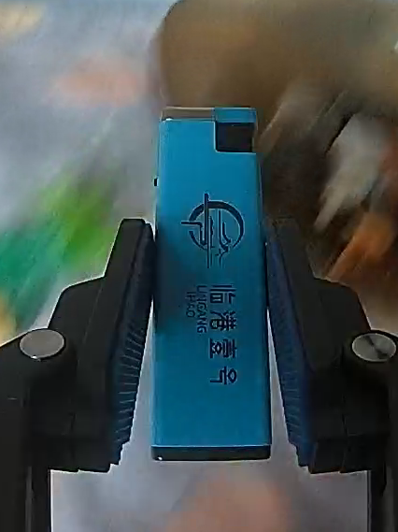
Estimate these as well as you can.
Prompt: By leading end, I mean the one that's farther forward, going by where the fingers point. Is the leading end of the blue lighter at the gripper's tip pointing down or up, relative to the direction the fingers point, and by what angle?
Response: 34° up

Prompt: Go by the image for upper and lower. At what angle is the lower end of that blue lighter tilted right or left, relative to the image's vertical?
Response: 0°

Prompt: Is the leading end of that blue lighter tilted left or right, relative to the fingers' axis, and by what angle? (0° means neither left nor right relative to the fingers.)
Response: 1° right

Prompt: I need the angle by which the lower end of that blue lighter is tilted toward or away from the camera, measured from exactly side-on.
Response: 24° toward the camera

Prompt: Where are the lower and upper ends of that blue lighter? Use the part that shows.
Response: [211, 462] and [213, 107]

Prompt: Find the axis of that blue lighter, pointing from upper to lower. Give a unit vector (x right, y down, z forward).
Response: [-0.02, 0.92, -0.40]

